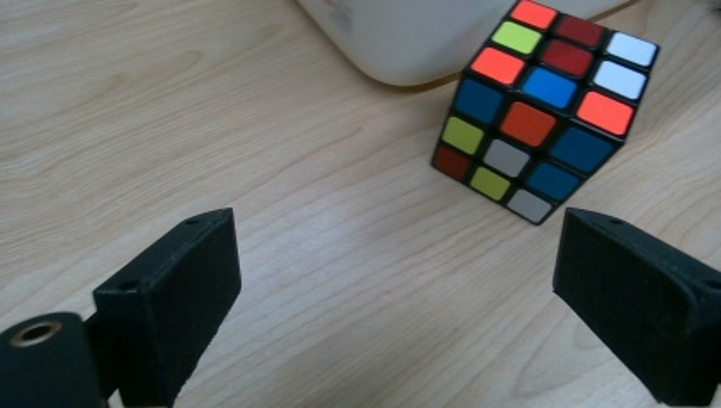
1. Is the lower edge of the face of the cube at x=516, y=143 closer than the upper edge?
No
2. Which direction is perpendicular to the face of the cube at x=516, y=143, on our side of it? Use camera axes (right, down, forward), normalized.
x=-0.55, y=0.70, z=-0.46
